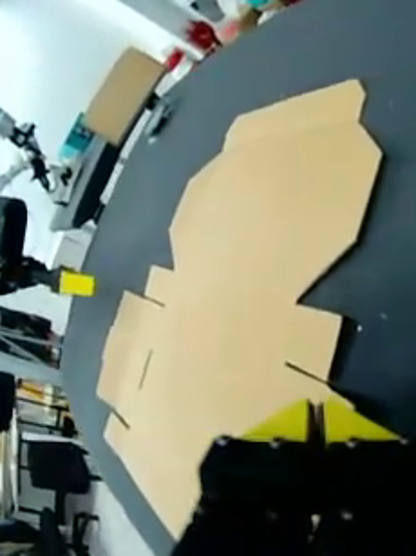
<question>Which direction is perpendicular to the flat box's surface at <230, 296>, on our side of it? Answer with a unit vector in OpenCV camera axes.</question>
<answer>[-0.81, -0.31, -0.49]</answer>
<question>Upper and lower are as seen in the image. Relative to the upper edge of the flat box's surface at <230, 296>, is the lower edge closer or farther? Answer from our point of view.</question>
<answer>Closer.</answer>
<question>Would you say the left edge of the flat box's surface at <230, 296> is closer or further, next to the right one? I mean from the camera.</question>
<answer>Further.</answer>
